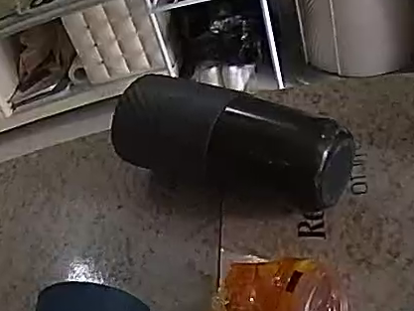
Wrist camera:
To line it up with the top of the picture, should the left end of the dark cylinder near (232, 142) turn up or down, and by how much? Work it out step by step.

Ends: left (112, 120); right (351, 170)
Result: turn it down by 12 degrees

